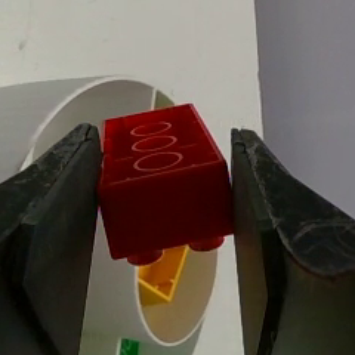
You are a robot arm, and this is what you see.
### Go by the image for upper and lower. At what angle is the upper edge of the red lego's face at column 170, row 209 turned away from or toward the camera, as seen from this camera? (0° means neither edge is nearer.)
toward the camera by 23°

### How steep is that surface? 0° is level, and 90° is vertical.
56°

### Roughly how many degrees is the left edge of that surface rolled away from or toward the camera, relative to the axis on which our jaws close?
toward the camera by 6°

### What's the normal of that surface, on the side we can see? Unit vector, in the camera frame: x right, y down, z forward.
x=0.07, y=0.34, z=-0.94

